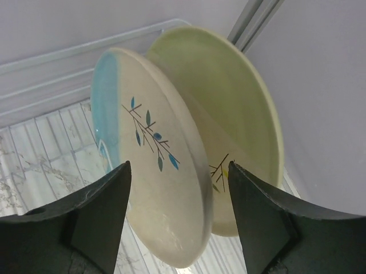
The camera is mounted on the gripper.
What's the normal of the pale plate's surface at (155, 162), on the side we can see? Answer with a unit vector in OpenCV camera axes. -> [-0.78, 0.24, -0.58]
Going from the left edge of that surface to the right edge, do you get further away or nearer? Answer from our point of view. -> nearer
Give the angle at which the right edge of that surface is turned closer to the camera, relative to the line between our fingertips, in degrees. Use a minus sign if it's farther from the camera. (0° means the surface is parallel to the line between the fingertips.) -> 52
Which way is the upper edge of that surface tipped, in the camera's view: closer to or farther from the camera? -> closer
